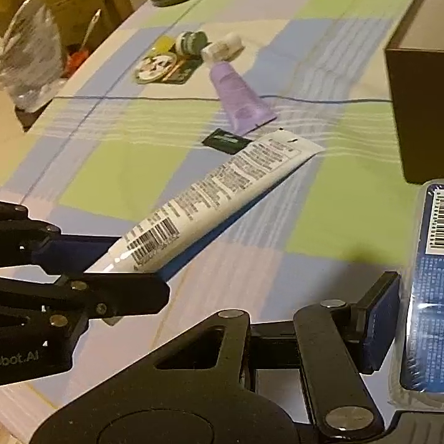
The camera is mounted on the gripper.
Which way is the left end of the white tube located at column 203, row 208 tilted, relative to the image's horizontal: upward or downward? downward
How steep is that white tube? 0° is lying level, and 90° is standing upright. 2°
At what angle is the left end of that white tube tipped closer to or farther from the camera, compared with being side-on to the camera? 7° closer to the camera
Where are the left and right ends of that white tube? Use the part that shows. column 102, row 290 and column 311, row 131
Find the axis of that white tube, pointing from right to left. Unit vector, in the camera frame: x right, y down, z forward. (-0.80, 0.58, -0.13)
